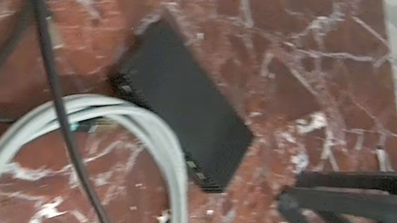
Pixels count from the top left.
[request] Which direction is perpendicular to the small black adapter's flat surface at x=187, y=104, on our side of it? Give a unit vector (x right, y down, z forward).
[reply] x=0.64, y=-0.12, z=-0.76
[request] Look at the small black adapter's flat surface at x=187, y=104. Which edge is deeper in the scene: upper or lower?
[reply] Upper
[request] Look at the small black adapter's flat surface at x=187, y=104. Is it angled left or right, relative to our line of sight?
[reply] Right
